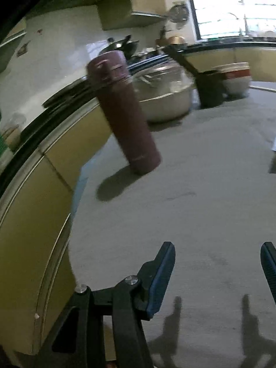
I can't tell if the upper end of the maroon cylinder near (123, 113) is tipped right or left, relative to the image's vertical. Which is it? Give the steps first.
Ends: upper (101, 54); lower (150, 171)
Result: Left.
